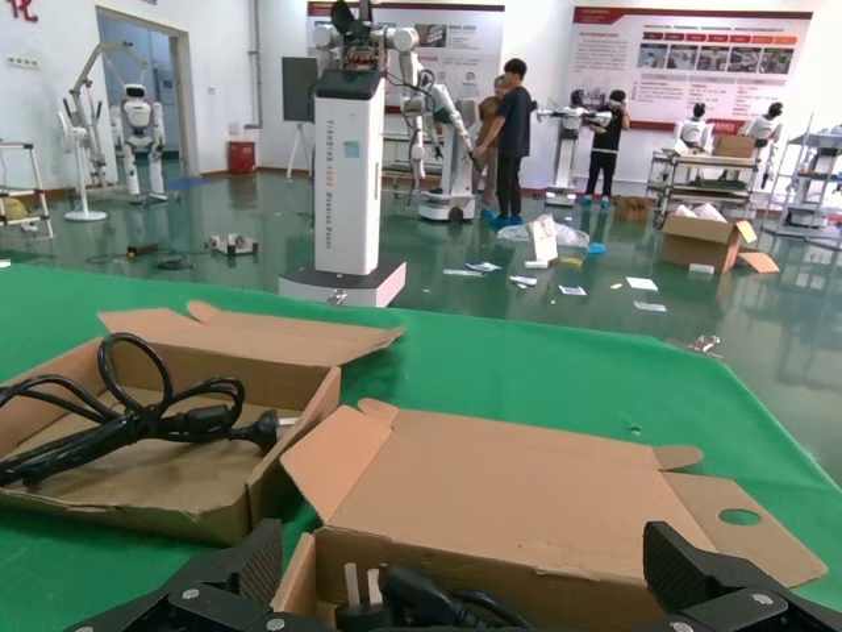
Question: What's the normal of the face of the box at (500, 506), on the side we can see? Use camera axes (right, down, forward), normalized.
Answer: [0.11, -0.98, -0.16]

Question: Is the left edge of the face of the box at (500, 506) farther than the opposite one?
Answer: no

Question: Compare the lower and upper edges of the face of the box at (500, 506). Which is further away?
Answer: the upper edge

